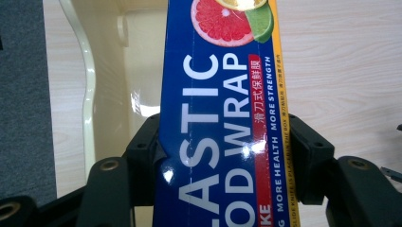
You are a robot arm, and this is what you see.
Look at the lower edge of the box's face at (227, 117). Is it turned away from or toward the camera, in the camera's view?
Toward.

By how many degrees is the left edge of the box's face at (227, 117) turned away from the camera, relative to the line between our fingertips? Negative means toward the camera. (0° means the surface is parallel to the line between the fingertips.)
-1

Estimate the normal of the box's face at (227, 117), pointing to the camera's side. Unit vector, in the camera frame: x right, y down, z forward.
(0.02, -0.27, -0.96)

